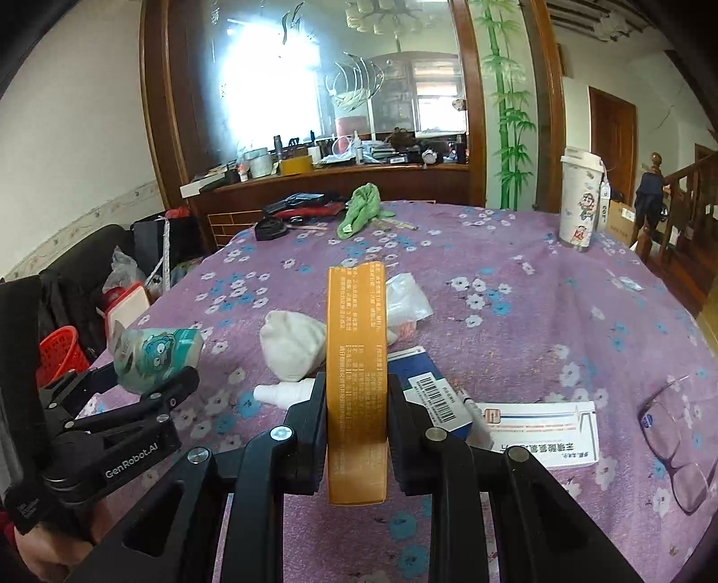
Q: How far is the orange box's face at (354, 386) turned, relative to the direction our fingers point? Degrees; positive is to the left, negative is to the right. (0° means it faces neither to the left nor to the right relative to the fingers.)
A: -3
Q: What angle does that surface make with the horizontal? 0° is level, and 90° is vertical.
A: 40 degrees
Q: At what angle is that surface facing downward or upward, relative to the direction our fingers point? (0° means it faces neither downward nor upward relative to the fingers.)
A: Upward by 29 degrees
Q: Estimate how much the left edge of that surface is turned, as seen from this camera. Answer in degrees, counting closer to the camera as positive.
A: 3
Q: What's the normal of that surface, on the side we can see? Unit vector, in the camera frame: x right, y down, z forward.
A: [0.07, -0.31, -0.95]
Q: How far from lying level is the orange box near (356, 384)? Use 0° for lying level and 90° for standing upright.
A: 39 degrees
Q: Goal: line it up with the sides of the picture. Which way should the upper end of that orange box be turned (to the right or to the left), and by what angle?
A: 0 degrees
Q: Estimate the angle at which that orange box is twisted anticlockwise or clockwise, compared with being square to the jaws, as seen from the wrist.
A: 0 degrees
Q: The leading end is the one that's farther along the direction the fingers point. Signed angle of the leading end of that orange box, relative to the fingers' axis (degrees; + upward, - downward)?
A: 61
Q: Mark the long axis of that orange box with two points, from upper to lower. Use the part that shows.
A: (357, 261) and (356, 505)
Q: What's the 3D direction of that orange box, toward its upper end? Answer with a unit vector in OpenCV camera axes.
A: [0.00, -0.95, 0.32]
